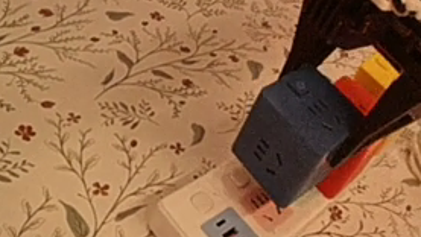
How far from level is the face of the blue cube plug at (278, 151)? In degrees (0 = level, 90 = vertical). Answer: 88°
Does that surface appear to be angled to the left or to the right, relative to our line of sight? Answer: left
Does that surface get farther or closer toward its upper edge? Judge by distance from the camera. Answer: closer
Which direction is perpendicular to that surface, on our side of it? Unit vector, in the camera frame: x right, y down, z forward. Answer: x=-0.69, y=0.34, z=-0.64
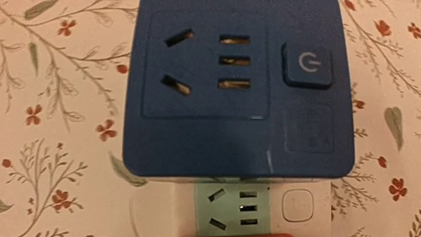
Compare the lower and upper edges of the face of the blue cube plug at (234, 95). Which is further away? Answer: upper
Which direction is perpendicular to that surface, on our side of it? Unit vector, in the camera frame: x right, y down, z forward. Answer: x=-0.02, y=-0.24, z=-0.97
